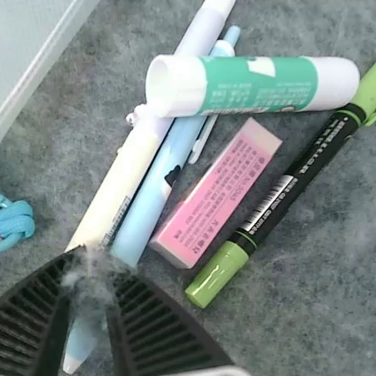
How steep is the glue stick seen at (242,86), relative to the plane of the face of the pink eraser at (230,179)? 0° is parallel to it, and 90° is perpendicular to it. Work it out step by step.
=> Ends: right (358,84); left (142,88)
Axis, left to right (right, down, forward): (0.87, -0.10, 0.48)
Other normal: (0.27, -0.11, -0.96)
Result: 12 degrees
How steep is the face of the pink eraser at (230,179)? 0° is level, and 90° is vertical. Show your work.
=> Normal (right, down, forward): (0.27, -0.11, -0.96)
Up: (0.29, -0.16, -0.94)
Result: 3 degrees
